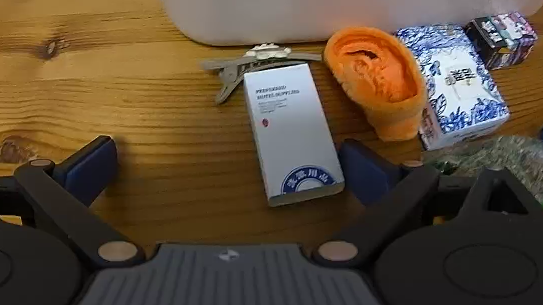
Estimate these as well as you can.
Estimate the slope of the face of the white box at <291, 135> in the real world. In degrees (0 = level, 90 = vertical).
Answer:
3 deg
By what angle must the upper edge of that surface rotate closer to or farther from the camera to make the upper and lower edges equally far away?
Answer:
turn it closer to the camera by 27 deg
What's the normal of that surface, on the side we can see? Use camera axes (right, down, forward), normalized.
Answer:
[0.07, -0.41, -0.91]
